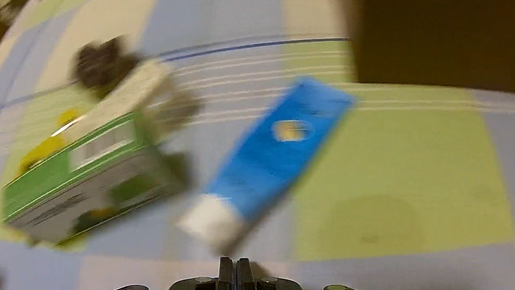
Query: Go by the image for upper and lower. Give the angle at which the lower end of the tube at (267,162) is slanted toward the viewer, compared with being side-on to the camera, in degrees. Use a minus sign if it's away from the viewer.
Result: 31
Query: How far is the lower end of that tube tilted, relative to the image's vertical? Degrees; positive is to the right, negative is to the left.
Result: -39
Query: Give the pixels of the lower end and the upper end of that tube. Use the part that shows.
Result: (200,245) and (334,79)
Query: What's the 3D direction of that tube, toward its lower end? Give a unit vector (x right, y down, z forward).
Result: (-0.57, 0.67, -0.48)
